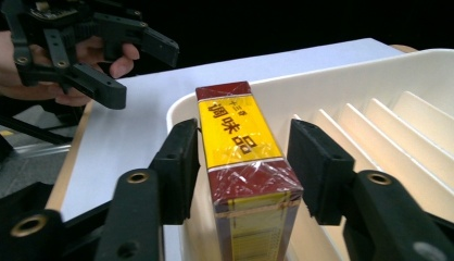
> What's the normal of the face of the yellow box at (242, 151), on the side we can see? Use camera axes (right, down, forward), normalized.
(-0.02, -0.72, -0.69)
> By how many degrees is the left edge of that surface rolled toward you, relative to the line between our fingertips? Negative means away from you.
-2
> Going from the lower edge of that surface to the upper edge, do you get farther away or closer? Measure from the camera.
Farther away
